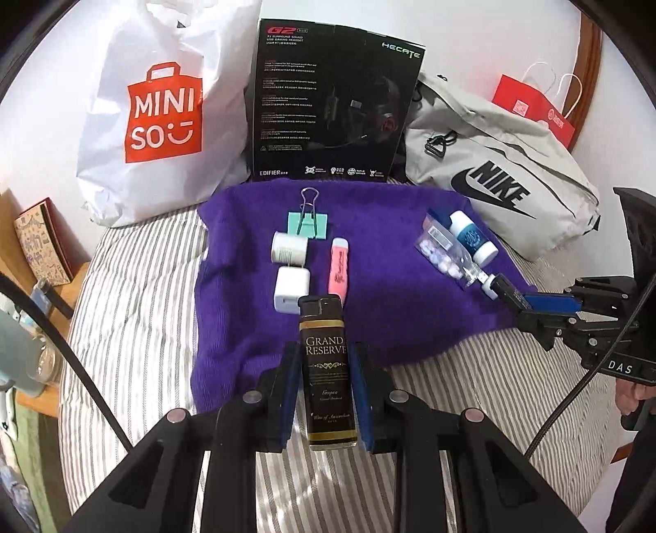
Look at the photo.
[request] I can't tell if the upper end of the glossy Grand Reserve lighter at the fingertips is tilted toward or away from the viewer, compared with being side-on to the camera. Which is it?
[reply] Away from the viewer
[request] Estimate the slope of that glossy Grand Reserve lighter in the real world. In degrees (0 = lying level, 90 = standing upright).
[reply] 7 degrees
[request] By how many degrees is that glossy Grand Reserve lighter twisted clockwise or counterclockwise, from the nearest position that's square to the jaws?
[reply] Counterclockwise by 7 degrees
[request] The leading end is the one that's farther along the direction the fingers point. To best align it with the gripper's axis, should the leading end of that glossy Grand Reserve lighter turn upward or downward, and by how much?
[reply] Turn it downward by 46 degrees
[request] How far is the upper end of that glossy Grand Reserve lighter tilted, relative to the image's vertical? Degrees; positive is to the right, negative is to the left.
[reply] -5
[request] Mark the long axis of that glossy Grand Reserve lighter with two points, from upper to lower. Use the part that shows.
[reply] (x=318, y=295) and (x=333, y=449)
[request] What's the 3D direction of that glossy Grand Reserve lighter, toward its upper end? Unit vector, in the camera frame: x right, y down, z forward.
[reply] (-0.10, -0.84, 0.53)
